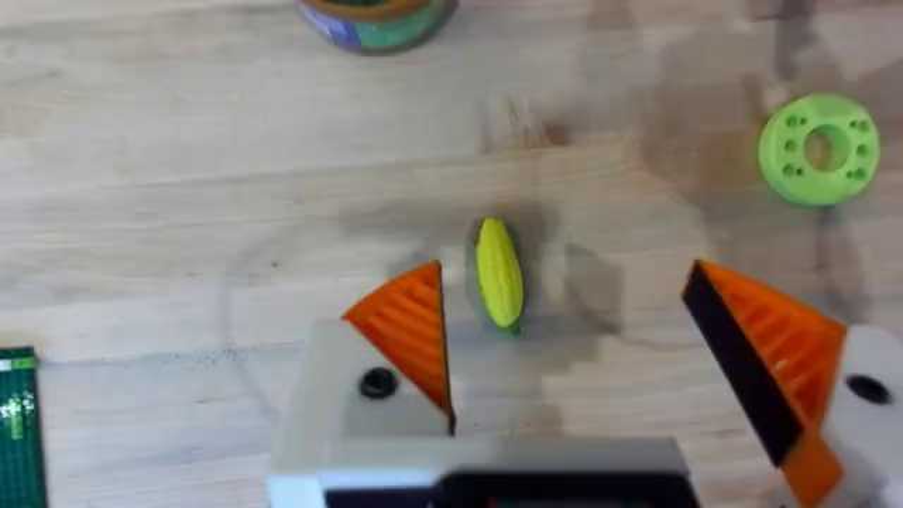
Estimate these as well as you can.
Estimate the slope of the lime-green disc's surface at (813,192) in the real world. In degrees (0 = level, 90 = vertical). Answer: 1 degree
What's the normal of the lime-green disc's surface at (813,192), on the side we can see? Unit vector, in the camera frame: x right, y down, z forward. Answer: (0.02, 0.01, -1.00)
